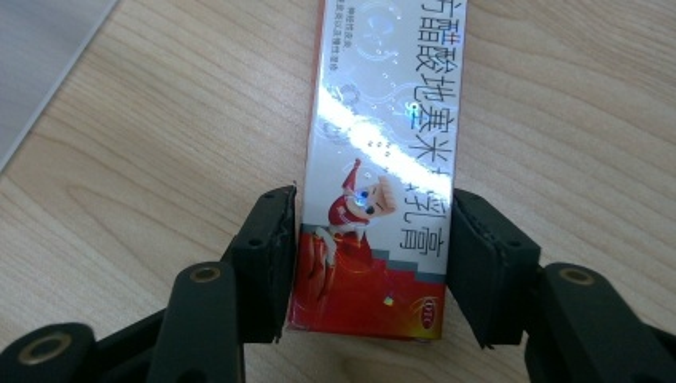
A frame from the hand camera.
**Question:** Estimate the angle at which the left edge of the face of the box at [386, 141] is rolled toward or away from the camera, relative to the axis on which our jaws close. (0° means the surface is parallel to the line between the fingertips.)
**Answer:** 2 degrees away from the camera

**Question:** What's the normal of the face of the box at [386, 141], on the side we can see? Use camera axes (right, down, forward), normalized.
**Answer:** (-0.03, -0.01, -1.00)

